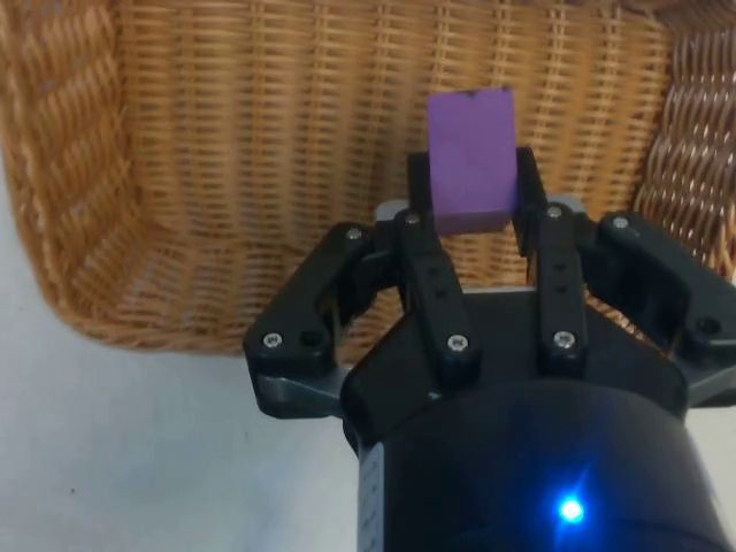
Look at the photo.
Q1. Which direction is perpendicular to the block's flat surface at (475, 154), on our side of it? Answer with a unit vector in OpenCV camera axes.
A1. (-0.05, -0.08, -1.00)

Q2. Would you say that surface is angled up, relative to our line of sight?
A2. Yep

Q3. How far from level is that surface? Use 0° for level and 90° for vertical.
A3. 38 degrees

